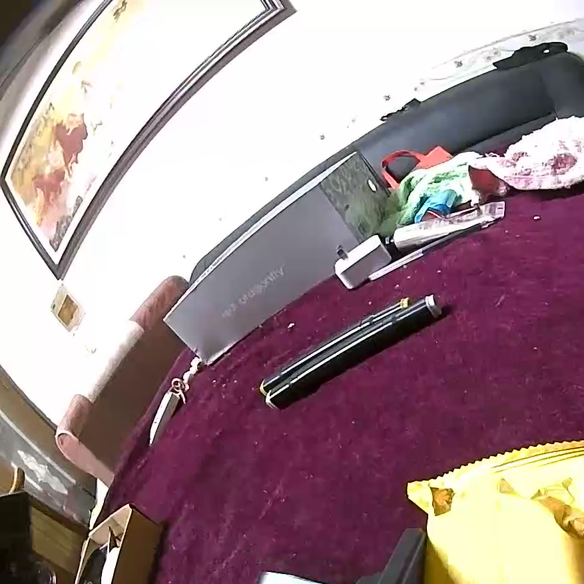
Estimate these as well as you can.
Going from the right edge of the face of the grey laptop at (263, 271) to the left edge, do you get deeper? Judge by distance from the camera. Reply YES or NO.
YES
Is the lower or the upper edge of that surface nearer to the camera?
Upper
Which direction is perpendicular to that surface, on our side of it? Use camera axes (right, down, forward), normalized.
x=-0.26, y=0.52, z=-0.81
